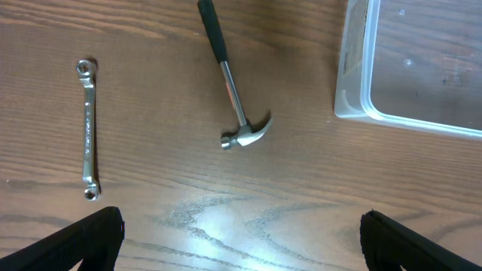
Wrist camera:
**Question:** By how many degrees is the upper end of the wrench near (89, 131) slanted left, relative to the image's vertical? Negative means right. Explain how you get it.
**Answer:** Ends: upper (89, 61); lower (89, 201)
Result: 0

